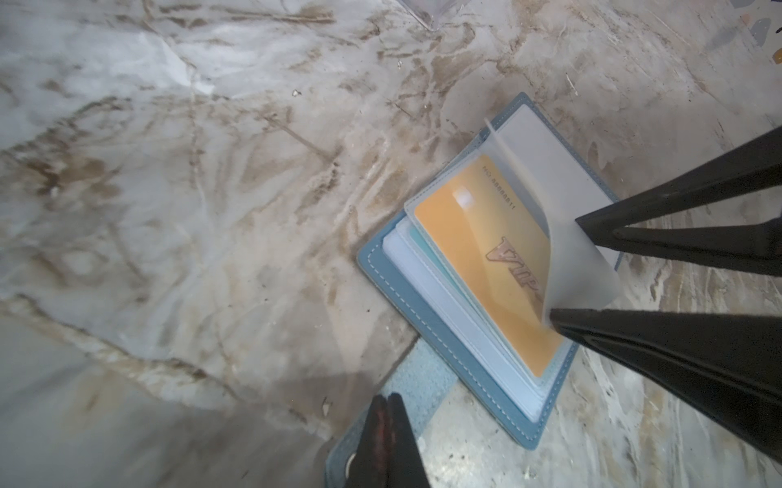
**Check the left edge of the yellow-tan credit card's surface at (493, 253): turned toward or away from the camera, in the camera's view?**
toward

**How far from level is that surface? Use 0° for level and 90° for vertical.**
2°

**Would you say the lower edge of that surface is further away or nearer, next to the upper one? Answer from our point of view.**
nearer

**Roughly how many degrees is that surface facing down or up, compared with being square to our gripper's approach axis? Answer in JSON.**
{"direction": "up", "degrees": 43}

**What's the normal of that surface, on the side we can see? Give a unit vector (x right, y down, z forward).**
(0.31, -0.31, -0.90)

